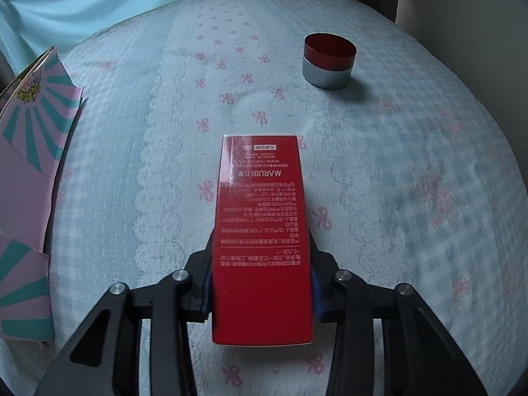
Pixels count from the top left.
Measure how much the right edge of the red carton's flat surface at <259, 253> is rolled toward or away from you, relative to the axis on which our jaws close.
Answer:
toward me by 1°
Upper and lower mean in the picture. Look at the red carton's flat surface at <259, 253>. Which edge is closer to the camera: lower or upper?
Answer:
the lower edge
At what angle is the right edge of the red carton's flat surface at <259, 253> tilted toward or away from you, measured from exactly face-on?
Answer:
toward me by 1°
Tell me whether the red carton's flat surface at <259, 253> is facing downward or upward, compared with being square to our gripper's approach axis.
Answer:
upward
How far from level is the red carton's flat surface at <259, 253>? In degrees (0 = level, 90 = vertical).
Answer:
1°
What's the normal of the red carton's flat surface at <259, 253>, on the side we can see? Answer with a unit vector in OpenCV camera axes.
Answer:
[0.00, -0.39, -0.92]
